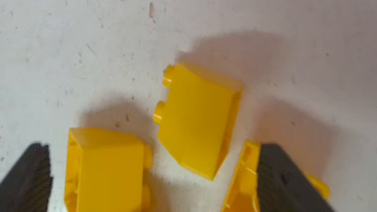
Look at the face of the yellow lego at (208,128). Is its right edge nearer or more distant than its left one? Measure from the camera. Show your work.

Normal (right, down, forward): [-0.29, 0.16, -0.94]
Result: Nearer

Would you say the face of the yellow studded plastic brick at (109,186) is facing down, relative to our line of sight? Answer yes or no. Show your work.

Normal (right, down, forward): [0.38, 0.25, -0.89]
Result: Yes

